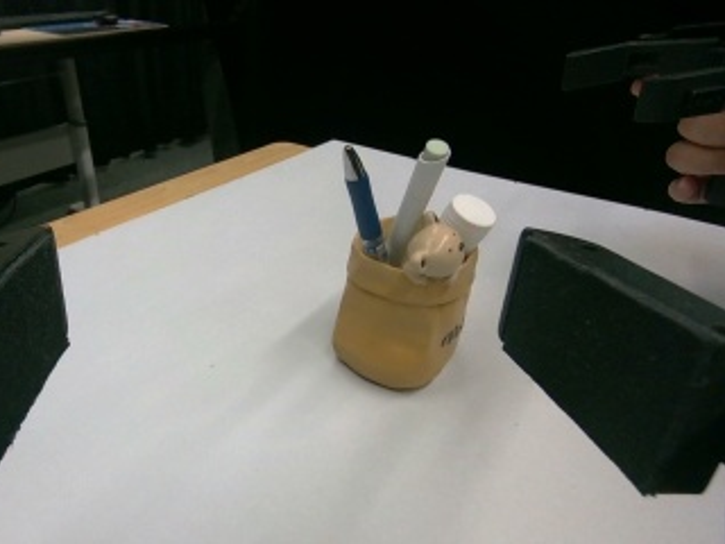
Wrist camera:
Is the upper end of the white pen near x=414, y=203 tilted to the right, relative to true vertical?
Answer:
yes
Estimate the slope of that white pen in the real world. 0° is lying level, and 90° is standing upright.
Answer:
69 degrees
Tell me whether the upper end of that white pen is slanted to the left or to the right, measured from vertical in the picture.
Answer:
to the right
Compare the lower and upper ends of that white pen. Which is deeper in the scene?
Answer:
the lower end
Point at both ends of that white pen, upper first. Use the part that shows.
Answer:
x=441, y=140 and x=388, y=263
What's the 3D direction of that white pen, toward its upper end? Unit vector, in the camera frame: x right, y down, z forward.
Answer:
[0.23, -0.62, -0.75]
